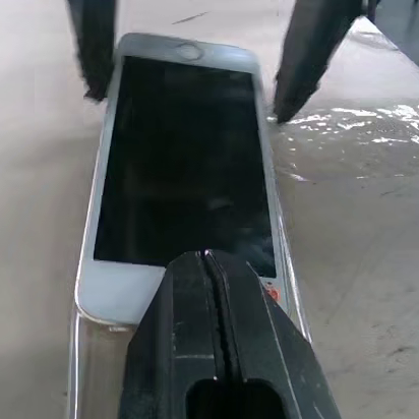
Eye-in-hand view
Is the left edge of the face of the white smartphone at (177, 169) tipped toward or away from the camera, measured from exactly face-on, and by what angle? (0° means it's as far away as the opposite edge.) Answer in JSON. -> {"direction": "toward", "degrees": 7}
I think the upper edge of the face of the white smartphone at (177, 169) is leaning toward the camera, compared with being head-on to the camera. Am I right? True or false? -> false
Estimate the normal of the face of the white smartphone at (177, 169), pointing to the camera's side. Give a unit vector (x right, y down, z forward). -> x=0.17, y=-0.56, z=-0.81
